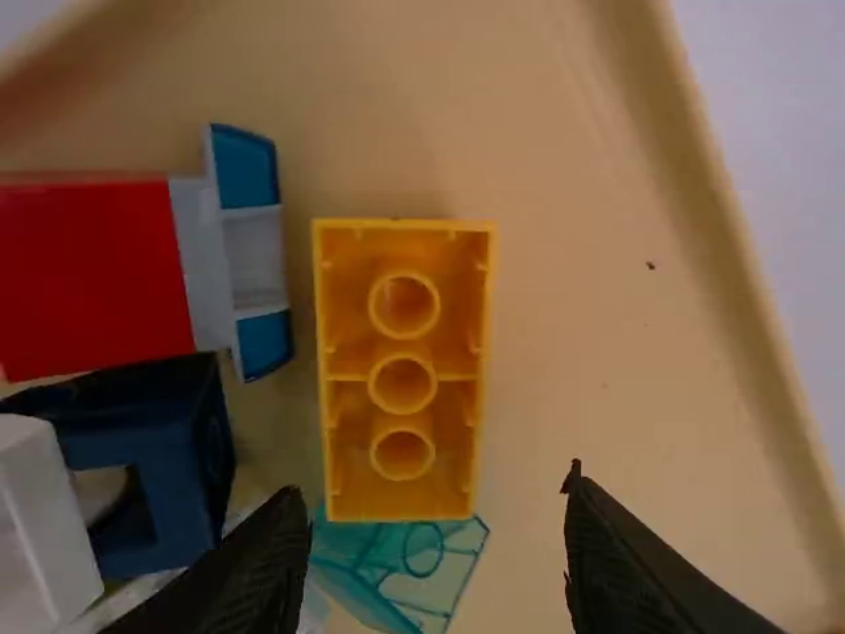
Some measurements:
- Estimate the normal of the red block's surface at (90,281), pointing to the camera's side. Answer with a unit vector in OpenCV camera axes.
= x=0.36, y=0.26, z=-0.90
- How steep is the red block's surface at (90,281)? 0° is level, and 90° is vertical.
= 21°
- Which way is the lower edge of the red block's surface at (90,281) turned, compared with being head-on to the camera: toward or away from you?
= away
